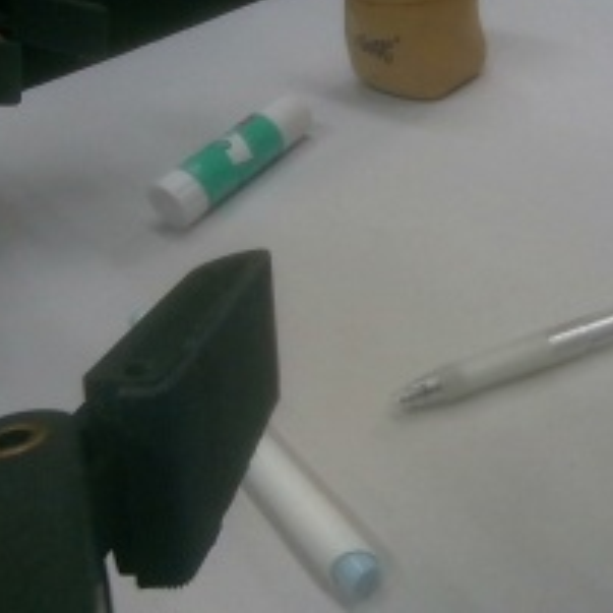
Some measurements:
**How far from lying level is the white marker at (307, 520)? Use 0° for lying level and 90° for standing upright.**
6 deg

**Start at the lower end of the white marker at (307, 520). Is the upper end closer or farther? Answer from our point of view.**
Farther

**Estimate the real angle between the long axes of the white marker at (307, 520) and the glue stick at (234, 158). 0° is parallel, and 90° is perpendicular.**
74 deg

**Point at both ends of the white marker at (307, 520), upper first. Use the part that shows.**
(247, 451) and (371, 592)

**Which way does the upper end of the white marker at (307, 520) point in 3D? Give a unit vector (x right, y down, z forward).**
x=-0.51, y=-0.38, z=0.77

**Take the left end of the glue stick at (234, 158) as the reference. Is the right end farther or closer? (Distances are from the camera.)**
Farther

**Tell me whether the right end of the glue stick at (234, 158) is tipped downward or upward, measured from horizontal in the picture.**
Up

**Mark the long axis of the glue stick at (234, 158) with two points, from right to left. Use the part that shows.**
(305, 106) and (159, 212)

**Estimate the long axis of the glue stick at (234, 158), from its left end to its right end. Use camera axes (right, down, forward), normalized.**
x=0.61, y=-0.64, z=0.46

